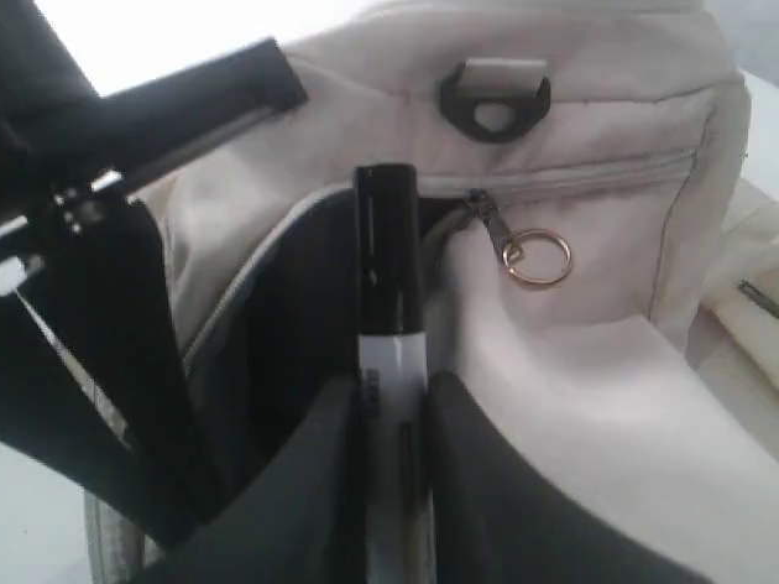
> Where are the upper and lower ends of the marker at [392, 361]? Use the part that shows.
[391, 164] and [394, 583]
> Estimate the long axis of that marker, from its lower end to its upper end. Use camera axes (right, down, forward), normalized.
(-0.01, -1.00, 0.04)
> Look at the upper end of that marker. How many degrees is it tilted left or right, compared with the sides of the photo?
0 degrees
